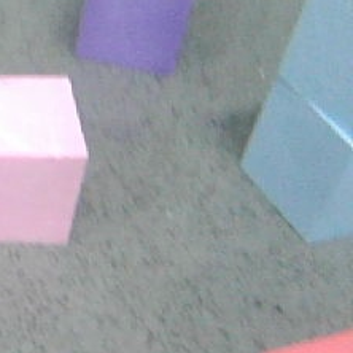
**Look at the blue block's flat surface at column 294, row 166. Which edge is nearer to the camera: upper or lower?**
the upper edge

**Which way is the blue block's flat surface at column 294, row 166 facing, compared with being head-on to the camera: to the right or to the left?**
to the left

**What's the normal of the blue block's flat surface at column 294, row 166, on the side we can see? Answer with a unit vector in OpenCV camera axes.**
x=-0.84, y=0.17, z=-0.51

